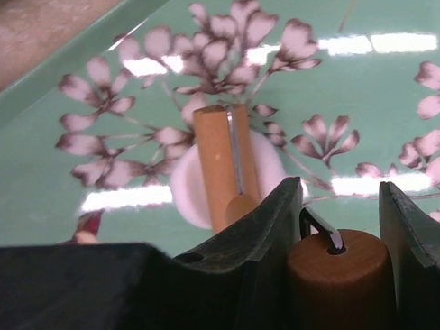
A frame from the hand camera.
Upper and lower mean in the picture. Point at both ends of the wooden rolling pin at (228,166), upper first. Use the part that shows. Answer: (220,105) and (236,229)
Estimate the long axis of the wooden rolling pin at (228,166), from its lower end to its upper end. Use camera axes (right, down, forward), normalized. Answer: [-0.14, -0.95, -0.29]
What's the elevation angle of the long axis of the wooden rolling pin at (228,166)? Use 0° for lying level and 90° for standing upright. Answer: 1°.
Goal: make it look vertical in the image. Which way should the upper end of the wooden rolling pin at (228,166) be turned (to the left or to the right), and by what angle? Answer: Turn it 8° to the right.
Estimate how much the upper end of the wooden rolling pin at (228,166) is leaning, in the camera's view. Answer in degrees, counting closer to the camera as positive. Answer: 18
